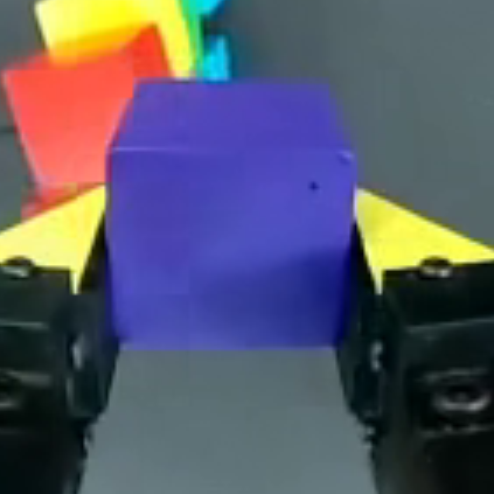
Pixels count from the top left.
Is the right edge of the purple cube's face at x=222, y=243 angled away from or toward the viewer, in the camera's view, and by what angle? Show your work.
Normal (right, down, forward): (0.00, 0.46, -0.89)
Result: toward by 2°
